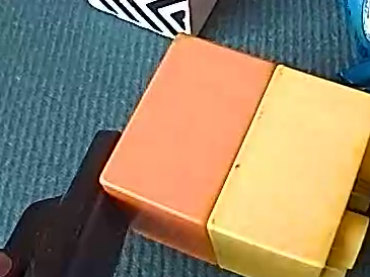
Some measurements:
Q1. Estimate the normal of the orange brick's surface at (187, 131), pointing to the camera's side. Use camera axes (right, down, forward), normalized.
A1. (-0.10, -0.39, -0.91)

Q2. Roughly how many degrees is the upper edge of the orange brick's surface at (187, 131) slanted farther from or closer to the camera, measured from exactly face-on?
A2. farther by 24 degrees

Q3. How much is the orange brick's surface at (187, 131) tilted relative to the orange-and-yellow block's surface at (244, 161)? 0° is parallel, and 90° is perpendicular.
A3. 1 degree

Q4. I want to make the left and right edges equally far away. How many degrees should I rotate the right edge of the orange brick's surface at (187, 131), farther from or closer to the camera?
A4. turn it farther from the camera by 6 degrees

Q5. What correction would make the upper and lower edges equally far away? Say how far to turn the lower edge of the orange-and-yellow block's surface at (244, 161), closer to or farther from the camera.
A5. turn it farther from the camera by 20 degrees

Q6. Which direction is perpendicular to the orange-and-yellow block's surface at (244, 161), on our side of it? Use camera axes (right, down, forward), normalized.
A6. (-0.10, -0.38, -0.92)

